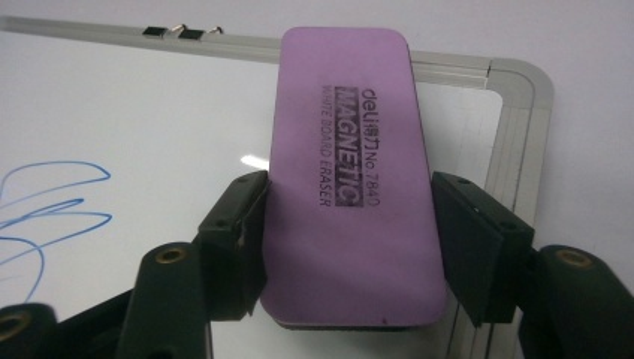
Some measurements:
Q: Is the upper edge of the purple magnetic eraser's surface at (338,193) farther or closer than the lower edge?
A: Farther.
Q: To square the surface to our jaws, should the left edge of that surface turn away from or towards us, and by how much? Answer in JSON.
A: {"turn": "towards", "degrees": 4}
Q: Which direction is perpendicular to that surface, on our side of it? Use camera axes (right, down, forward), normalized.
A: (-0.06, -0.37, -0.93)
